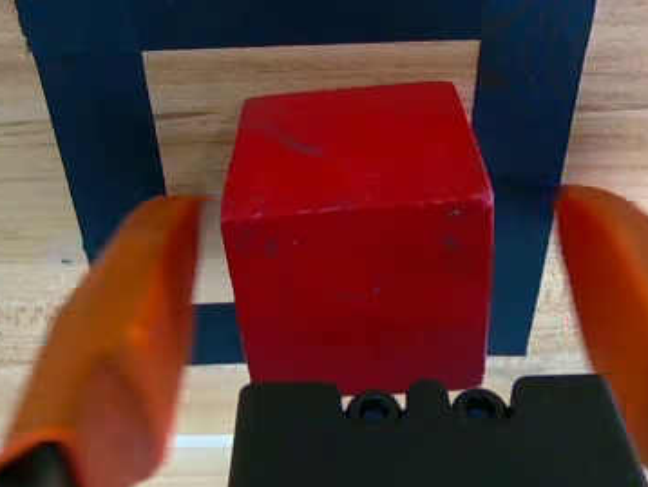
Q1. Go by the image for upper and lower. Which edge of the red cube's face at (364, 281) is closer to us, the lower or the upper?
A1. Upper.

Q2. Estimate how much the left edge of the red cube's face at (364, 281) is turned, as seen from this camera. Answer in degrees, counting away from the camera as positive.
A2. -6

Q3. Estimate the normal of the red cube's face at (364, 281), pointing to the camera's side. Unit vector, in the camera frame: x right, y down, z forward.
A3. x=0.04, y=0.57, z=-0.82

